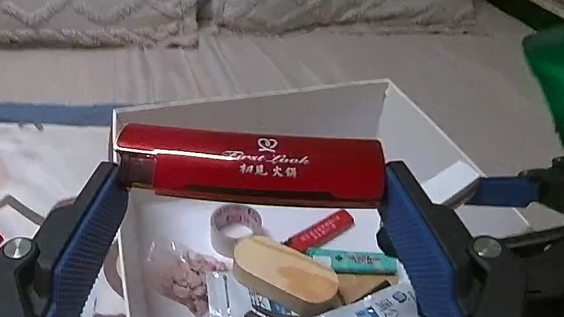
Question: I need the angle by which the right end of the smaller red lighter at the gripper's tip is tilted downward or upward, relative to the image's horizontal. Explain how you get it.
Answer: Ends: right (384, 177); left (114, 152)
Result: Down by 5 degrees.

